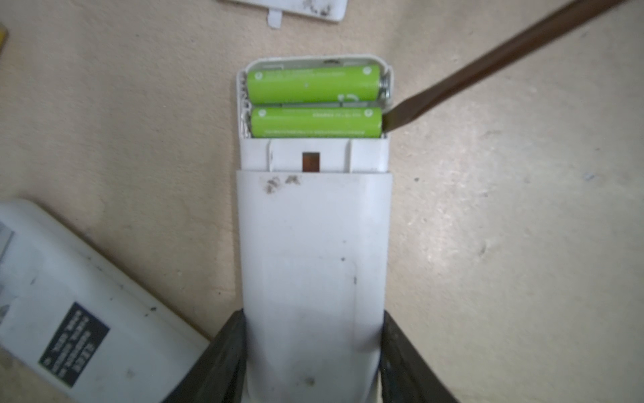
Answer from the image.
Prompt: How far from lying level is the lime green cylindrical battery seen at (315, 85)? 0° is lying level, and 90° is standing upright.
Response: 3 degrees.

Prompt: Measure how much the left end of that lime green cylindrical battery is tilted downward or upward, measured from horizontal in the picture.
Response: Down by 2 degrees.

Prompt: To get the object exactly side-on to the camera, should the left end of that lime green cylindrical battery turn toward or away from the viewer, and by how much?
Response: Turn it toward the viewer by 6 degrees.

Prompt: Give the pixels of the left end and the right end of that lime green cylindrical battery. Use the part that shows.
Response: (247, 88) and (384, 83)

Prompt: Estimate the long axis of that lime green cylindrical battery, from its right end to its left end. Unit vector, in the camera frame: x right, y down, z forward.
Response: [-1.00, -0.02, 0.07]

